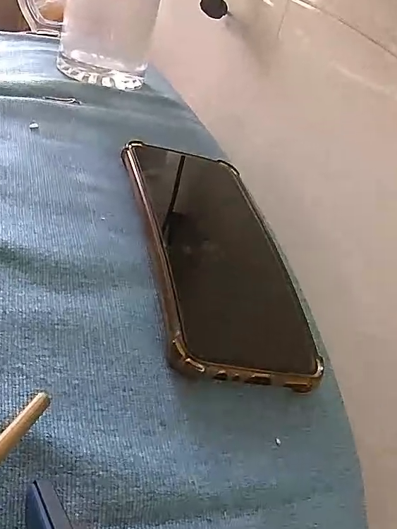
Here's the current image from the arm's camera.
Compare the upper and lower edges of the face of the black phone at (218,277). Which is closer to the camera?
Lower.
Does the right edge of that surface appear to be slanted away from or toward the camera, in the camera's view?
Away.
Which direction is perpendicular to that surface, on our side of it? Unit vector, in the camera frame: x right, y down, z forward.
(0.38, -0.69, -0.62)
